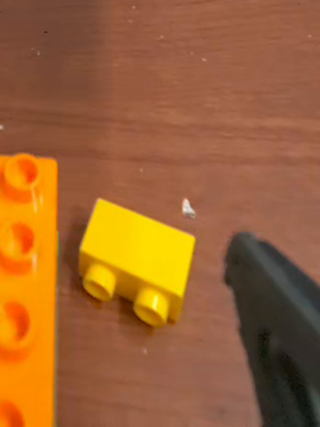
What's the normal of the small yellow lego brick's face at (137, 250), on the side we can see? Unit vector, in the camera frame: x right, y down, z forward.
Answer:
x=0.16, y=-0.57, z=-0.81
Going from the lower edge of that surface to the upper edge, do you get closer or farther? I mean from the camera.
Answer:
Farther.
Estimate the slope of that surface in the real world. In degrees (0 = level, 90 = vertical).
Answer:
4 degrees.
